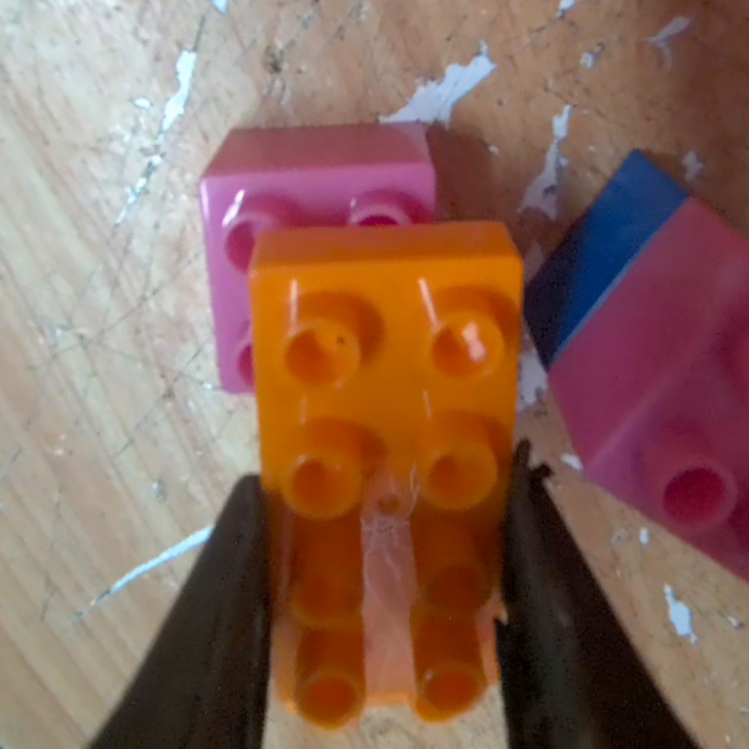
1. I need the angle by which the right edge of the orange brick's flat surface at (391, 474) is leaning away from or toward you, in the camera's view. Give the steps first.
Normal (right, down, forward): x=0.00, y=0.47, z=-0.88
Result: 1° away
